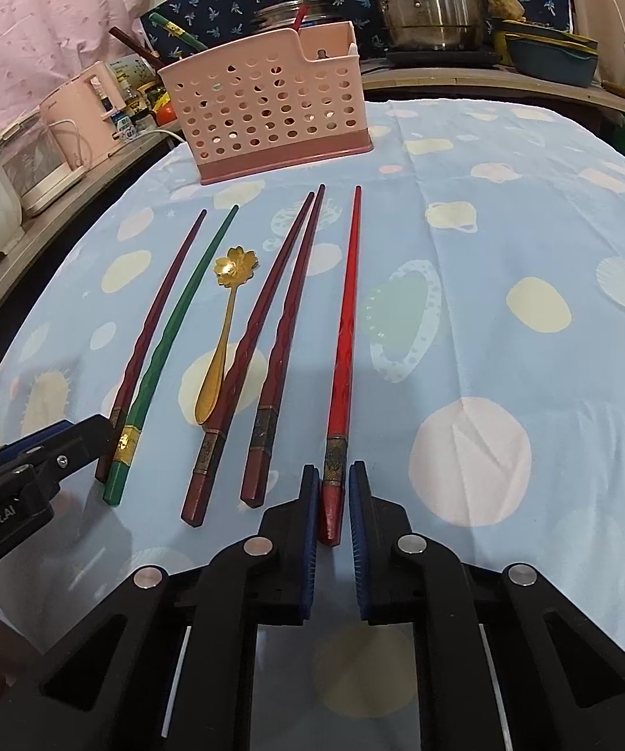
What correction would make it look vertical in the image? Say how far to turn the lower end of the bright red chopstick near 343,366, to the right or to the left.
Turn it 5° right.
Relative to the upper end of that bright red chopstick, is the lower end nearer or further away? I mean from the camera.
Nearer.
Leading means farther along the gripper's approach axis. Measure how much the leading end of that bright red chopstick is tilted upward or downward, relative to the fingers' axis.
43° up.
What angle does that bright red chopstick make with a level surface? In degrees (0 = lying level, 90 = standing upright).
0°.
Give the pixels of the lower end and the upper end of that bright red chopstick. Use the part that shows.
327,546 and 358,186
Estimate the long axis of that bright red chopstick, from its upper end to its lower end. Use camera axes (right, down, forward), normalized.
[-0.12, 0.82, -0.56]
